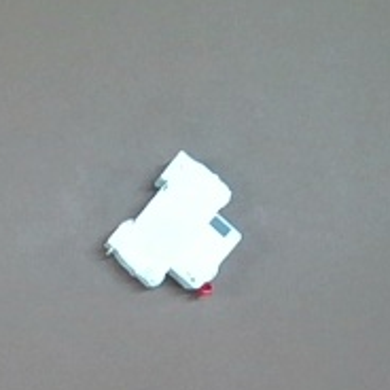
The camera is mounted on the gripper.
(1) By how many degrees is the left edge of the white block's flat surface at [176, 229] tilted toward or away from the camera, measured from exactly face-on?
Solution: 8° toward.
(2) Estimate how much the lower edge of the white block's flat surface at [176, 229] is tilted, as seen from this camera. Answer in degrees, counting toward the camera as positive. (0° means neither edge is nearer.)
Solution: 5
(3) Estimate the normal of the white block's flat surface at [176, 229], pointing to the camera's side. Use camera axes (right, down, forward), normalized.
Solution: [0.16, -0.12, -0.98]
